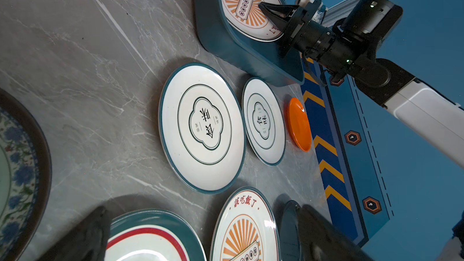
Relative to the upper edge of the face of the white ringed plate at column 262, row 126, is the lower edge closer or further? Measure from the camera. Closer.
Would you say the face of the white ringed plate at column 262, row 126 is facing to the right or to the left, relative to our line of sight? To the right.
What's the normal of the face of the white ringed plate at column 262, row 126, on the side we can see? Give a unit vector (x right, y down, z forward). x=0.77, y=-0.18, z=-0.61
